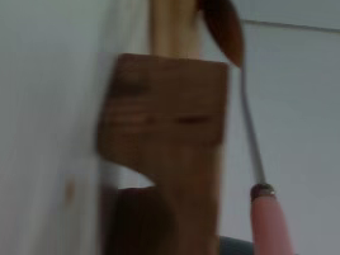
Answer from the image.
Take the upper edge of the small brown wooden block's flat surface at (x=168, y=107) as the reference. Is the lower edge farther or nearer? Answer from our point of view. Nearer.
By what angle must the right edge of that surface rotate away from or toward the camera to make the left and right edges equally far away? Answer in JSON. {"turn": "away", "degrees": 2}
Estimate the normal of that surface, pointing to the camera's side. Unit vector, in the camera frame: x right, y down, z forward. x=-0.02, y=-0.71, z=-0.70
